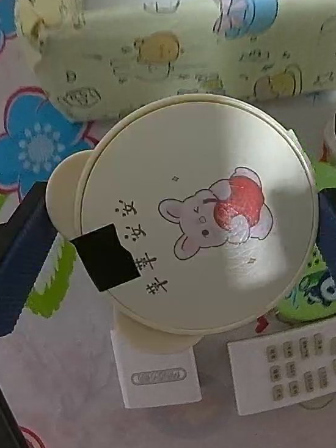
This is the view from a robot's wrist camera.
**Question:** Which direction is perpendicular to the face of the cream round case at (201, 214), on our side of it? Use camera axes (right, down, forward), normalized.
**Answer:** (0.07, 0.08, -0.99)

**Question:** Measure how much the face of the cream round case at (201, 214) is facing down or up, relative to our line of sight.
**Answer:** 3° down

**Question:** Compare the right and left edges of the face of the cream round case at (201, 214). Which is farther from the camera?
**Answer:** Right

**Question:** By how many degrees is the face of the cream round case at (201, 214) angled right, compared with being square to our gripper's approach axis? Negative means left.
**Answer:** 7

